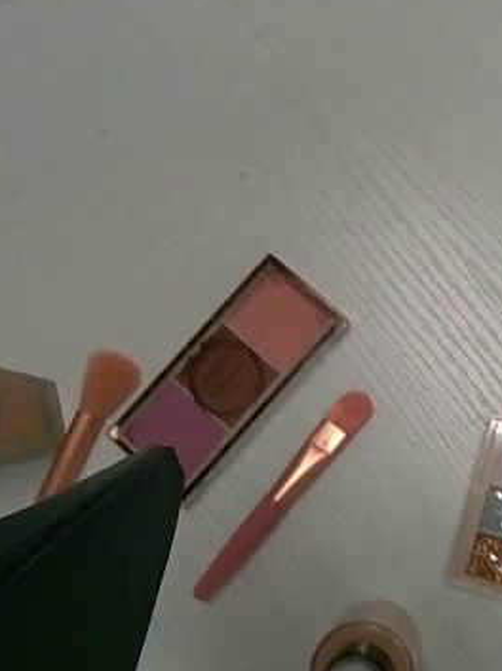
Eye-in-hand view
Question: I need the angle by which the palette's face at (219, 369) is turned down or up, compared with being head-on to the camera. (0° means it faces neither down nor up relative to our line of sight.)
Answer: 10° up

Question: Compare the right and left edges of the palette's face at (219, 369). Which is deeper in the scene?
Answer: left

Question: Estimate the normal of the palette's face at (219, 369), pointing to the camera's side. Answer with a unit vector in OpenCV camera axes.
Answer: [-0.28, -0.21, -0.94]

